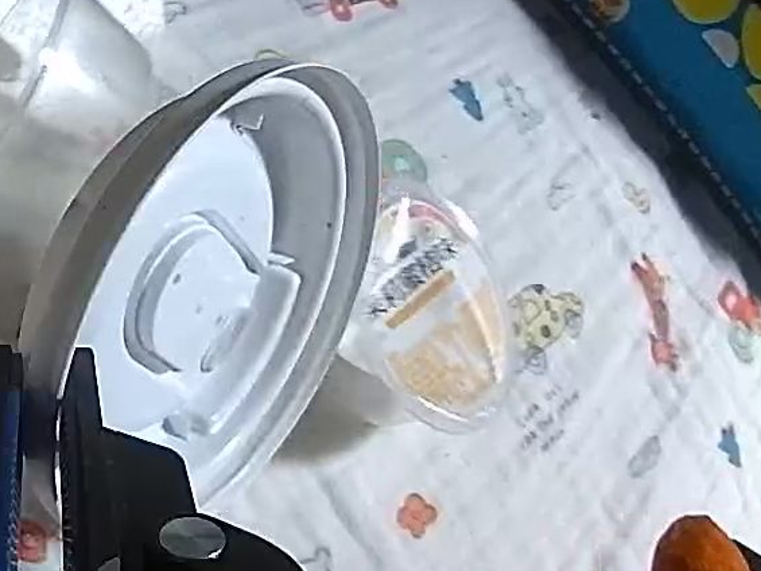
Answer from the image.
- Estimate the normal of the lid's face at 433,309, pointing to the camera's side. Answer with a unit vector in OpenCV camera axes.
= [0.51, -0.31, -0.80]
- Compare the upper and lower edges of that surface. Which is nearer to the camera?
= Lower.
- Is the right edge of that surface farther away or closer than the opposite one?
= Farther away.
